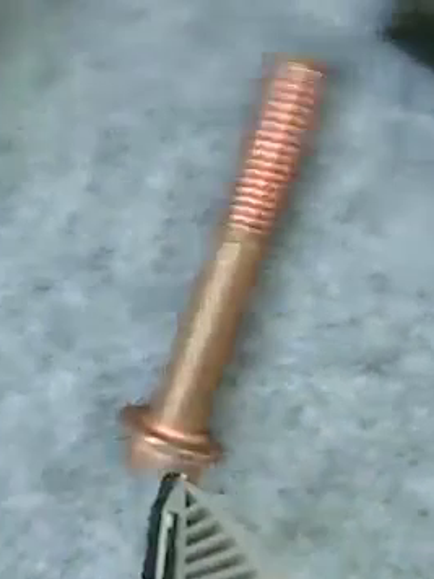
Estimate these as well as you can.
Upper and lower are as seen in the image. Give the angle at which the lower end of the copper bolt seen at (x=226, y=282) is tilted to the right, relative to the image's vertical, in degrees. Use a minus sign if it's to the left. -20
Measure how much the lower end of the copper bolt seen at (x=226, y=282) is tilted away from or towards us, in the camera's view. 8 degrees away from us
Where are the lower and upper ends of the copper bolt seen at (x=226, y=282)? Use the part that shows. (x=154, y=474) and (x=308, y=62)
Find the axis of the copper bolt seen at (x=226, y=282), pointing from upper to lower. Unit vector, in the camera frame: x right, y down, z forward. [-0.31, 0.94, 0.14]
